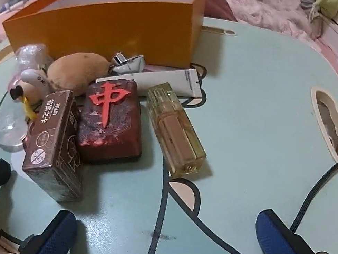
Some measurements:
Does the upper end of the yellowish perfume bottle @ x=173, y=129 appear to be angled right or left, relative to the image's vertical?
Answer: left
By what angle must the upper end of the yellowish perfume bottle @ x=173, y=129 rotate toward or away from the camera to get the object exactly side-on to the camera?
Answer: turn it toward the camera by 37°
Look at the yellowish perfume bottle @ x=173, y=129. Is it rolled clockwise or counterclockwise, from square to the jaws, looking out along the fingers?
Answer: counterclockwise
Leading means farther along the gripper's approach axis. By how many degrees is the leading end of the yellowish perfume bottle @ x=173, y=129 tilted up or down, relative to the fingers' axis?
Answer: up by 43°
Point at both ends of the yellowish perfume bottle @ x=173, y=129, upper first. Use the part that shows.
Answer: x=154, y=85 and x=191, y=173
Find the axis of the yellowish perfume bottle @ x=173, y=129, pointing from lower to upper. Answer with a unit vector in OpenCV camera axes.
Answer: x=-0.31, y=-0.75, z=0.59
